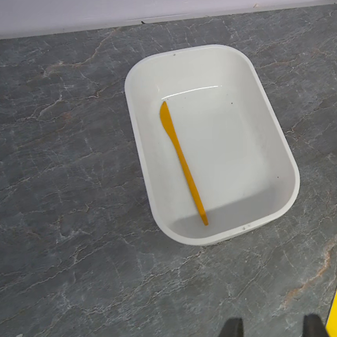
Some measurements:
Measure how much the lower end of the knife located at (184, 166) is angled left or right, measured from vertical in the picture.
21° right.

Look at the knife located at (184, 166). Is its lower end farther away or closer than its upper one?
Closer.

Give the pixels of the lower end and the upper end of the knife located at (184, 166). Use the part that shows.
(207, 225) and (159, 102)

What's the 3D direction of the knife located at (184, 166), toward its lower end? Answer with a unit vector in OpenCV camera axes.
x=0.29, y=0.81, z=-0.51

